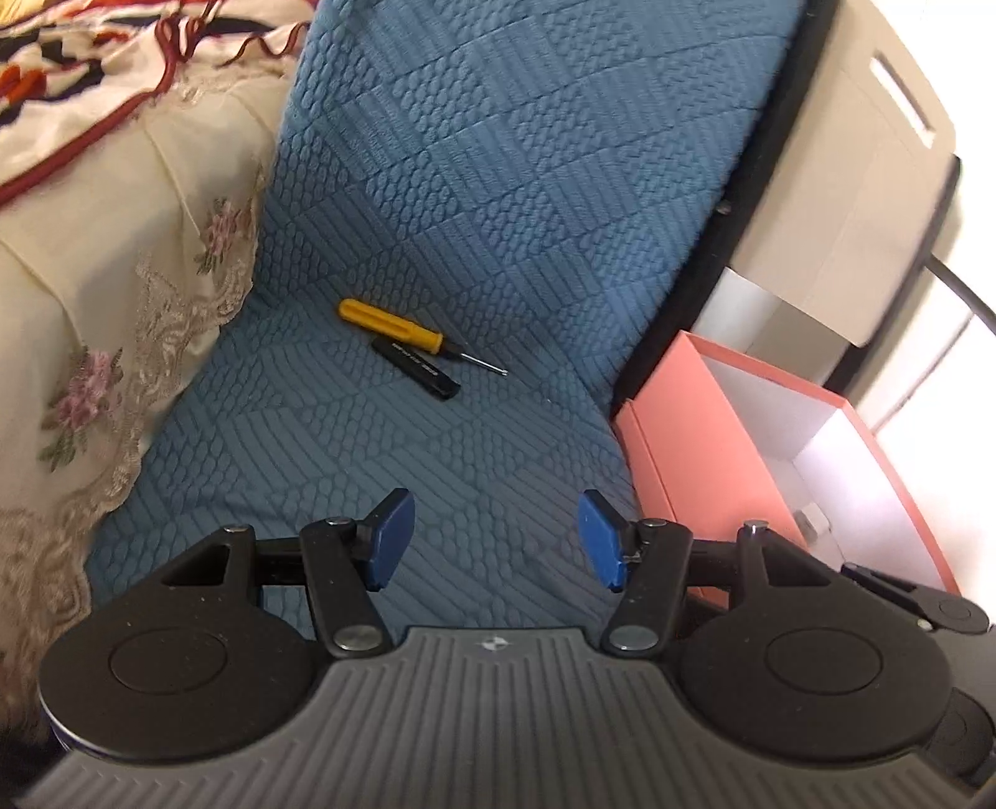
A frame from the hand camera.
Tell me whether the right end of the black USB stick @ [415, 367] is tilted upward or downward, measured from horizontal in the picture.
downward
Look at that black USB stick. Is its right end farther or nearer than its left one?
nearer
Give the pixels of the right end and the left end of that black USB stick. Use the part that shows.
[456, 397] and [374, 337]
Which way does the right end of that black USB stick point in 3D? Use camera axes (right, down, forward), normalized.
(0.81, 0.57, -0.15)
